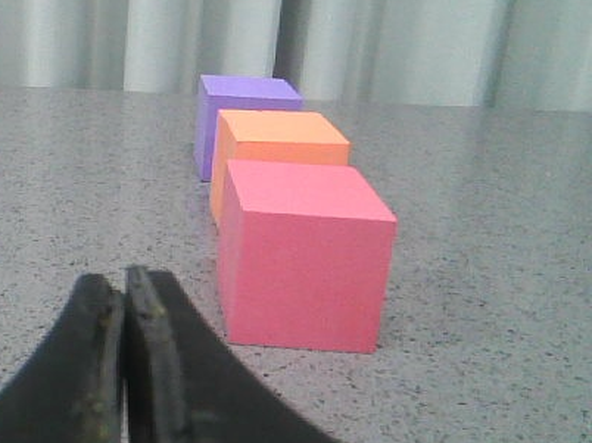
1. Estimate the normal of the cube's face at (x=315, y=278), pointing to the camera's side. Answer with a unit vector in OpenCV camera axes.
[0.16, 0.42, -0.89]
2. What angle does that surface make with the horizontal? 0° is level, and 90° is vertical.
89 deg.
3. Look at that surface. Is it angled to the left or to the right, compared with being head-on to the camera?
Right.
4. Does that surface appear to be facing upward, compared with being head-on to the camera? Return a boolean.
False
